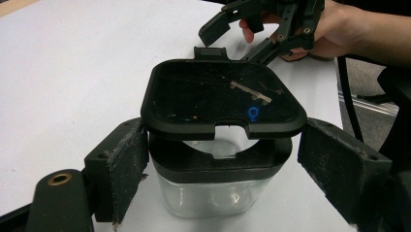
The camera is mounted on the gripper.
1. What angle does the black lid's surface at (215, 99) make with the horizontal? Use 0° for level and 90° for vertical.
8°
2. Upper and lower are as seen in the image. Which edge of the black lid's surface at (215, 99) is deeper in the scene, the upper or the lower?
upper
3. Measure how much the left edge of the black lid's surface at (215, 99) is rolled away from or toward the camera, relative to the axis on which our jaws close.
toward by 2°
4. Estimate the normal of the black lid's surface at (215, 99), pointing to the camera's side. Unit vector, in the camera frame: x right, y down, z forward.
(0.03, -0.74, -0.67)
